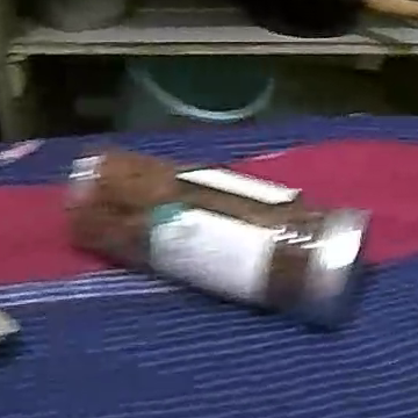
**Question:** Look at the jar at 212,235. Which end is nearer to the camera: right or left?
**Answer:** right

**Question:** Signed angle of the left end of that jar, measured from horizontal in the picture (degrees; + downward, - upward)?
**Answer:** -17

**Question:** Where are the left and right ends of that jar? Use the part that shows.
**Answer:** 66,188 and 359,280

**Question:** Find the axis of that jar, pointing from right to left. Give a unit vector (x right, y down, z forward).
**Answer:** [-0.89, -0.27, 0.36]

